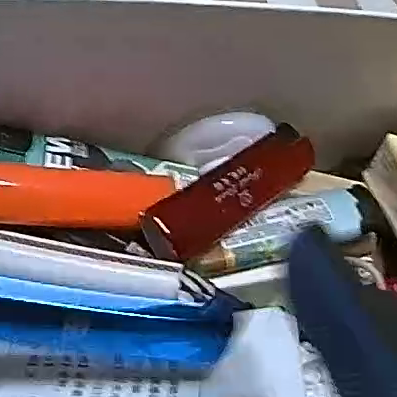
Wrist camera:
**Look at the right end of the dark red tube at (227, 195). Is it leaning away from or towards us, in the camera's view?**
Away.

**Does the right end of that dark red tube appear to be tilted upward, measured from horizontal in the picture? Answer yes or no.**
Yes.

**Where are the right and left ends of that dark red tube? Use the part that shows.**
(306, 136) and (146, 250)

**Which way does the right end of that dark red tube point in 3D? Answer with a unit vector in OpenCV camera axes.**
[0.67, -0.44, 0.60]

